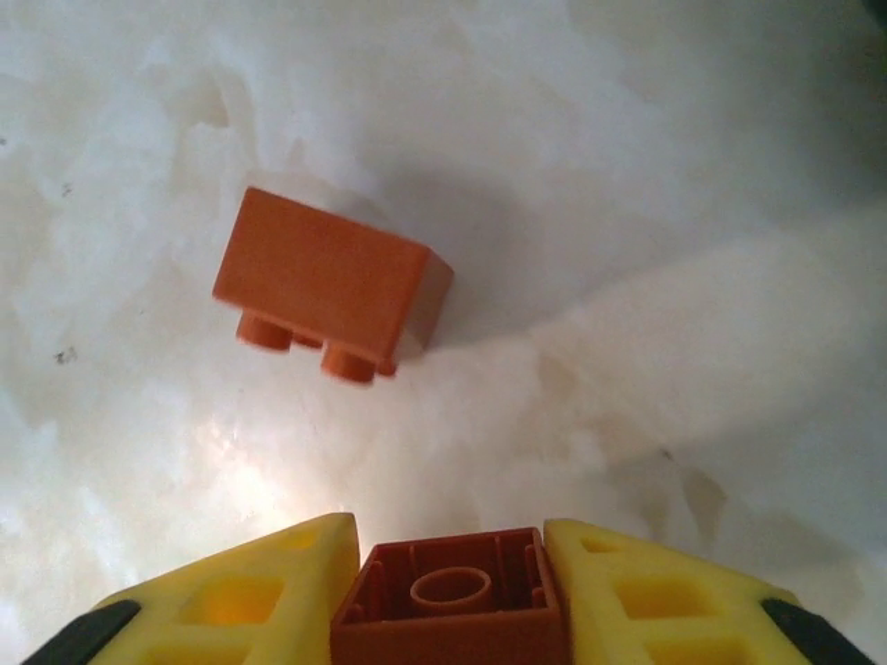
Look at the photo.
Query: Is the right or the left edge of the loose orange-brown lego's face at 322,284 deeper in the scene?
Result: left
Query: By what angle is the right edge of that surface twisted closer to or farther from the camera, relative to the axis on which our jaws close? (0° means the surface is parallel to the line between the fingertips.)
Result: 10° closer
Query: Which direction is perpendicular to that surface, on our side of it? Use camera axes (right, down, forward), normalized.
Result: x=-0.18, y=-0.01, z=-0.98
